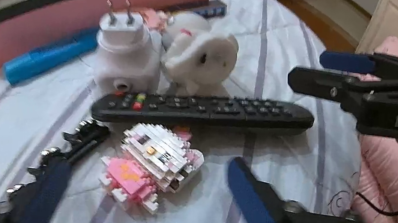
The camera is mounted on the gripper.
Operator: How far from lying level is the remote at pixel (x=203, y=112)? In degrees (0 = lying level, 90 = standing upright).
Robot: 0 deg.
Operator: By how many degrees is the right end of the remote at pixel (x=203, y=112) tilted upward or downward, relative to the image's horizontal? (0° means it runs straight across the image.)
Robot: Down by 3 deg.
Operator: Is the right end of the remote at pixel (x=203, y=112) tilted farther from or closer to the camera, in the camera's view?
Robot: Farther.
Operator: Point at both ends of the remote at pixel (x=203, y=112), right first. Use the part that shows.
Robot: (x=313, y=118) and (x=91, y=105)
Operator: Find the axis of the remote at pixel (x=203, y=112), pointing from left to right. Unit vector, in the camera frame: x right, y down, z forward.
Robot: [0.99, 0.06, 0.16]
